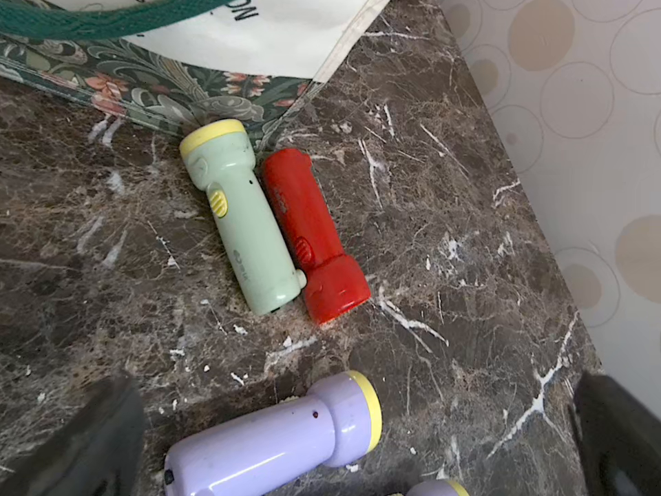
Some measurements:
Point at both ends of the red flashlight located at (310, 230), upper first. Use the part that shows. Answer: (280, 150) and (342, 314)
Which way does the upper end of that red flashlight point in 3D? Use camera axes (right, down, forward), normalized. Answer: (-0.39, -0.90, 0.20)
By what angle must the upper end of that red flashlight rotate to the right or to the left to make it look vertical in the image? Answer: Turn it to the right by 21°.
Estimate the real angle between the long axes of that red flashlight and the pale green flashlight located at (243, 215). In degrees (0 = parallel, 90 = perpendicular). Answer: 13°.
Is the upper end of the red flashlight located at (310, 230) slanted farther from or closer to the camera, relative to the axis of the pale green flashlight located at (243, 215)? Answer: Farther from the camera.
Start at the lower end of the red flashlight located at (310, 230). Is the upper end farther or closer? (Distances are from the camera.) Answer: Farther.
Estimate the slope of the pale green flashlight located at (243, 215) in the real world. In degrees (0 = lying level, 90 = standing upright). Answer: 5°.
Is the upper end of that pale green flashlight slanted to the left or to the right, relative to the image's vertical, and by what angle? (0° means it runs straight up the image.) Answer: To the left by 21°.
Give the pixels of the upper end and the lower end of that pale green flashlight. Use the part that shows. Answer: (208, 124) and (278, 307)
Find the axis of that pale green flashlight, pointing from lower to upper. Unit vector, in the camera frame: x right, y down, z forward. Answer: (-0.41, -0.91, -0.03)
